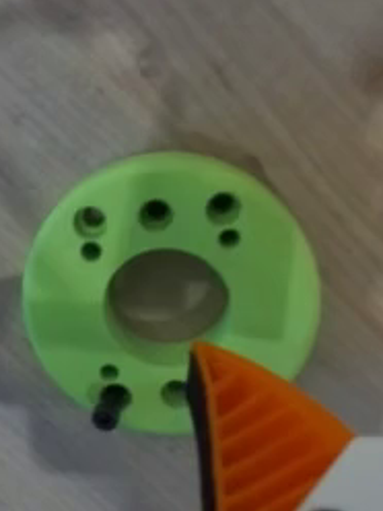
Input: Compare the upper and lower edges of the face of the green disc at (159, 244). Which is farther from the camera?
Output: lower
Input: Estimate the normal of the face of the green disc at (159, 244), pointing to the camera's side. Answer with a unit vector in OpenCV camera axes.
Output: x=0.01, y=0.28, z=-0.96
